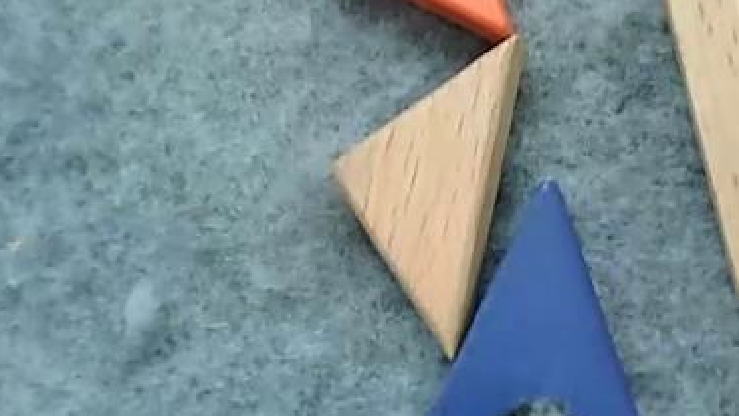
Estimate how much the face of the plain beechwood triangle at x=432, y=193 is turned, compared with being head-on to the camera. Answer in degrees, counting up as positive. 10
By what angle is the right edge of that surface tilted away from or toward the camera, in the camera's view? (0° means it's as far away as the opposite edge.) 17 deg toward
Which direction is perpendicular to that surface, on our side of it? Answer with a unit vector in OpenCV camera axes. [-0.35, -0.15, -0.93]
